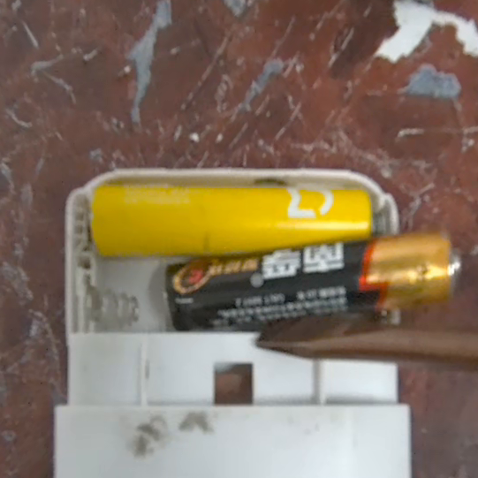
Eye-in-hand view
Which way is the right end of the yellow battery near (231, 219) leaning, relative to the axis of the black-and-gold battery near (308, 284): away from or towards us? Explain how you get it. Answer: Ends: right (372, 213); left (90, 225)
Axis, left to right (right, down, forward): (1.00, -0.04, -0.08)
Other ends: right (458, 270); left (166, 297)
Other axis, left to right: (0.95, -0.10, -0.28)
Result: Away from us.
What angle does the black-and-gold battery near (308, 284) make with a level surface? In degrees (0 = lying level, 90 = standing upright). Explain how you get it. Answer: Ends: right (458, 270); left (166, 297)
Axis, left to right (right, down, forward): (0.95, -0.10, -0.28)
Up: (-0.22, -0.20, -0.96)
Result: 5°.
